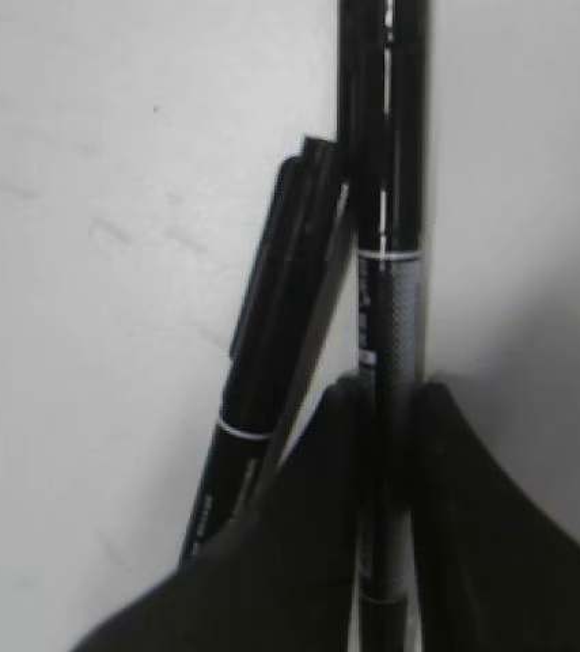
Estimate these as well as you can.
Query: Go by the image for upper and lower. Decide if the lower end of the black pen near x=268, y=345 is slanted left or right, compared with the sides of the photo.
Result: left
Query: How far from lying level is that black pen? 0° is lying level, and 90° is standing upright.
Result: 1 degree
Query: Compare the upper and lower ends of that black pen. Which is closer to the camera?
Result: the upper end
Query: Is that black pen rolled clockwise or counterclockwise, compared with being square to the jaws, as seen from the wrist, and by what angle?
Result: 17 degrees clockwise
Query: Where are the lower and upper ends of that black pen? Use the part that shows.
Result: x=207, y=567 and x=323, y=140
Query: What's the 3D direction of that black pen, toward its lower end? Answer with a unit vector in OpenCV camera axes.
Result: x=-0.25, y=0.91, z=0.33
